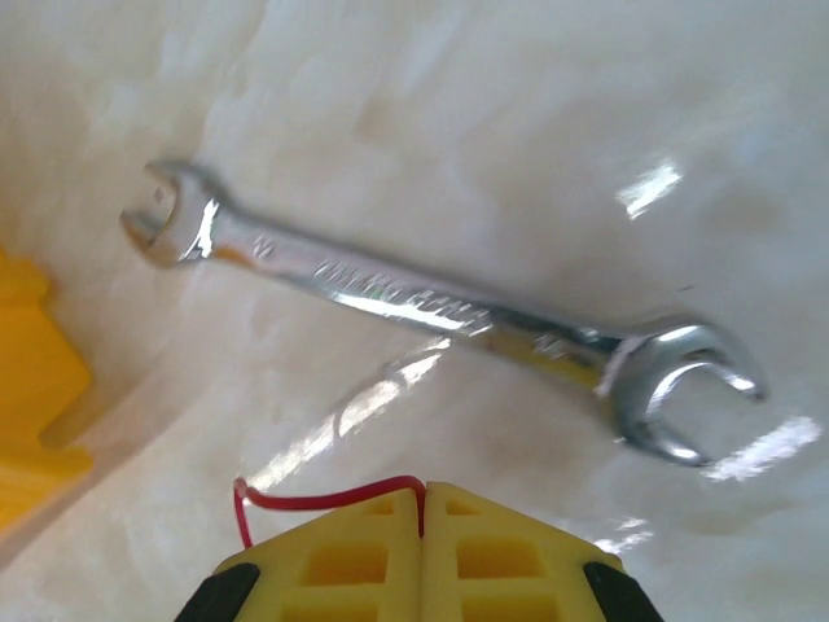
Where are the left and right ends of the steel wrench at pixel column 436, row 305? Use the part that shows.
column 127, row 196 and column 757, row 419
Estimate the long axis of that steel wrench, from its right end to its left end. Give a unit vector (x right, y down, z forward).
x=-0.92, y=-0.33, z=0.21
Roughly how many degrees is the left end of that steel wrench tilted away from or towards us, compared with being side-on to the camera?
15 degrees away
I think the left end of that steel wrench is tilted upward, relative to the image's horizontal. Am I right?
yes
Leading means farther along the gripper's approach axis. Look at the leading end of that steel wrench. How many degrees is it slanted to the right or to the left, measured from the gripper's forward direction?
70 degrees left
